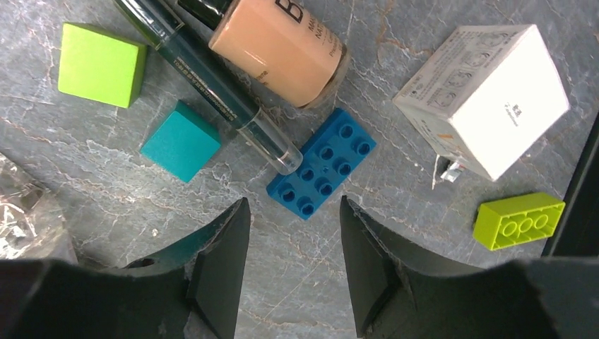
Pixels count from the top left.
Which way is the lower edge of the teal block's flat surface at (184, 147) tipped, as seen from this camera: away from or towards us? Away.
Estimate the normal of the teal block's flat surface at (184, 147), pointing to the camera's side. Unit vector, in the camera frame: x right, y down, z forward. [0.28, 0.39, -0.88]
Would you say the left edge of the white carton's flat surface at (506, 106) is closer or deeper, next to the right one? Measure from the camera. Closer.
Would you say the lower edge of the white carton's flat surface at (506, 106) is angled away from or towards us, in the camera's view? Away.
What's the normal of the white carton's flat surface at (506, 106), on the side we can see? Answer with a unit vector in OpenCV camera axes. [0.28, 0.40, -0.87]
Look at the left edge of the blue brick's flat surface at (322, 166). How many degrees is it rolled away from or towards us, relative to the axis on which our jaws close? 15 degrees towards.
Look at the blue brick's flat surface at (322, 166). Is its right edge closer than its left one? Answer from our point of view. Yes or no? No.
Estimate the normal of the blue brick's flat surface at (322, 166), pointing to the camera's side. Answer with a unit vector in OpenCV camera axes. [0.26, 0.36, -0.90]
